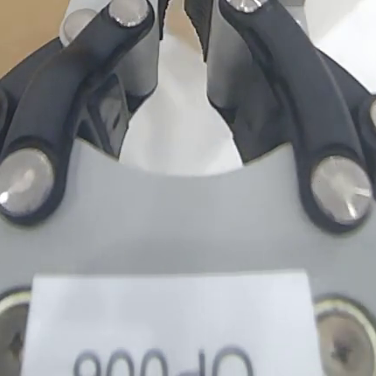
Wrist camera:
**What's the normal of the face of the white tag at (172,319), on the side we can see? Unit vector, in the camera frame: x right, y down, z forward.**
(0.01, -0.27, -0.96)

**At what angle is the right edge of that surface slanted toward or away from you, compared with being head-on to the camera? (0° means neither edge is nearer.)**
Toward by 1°.

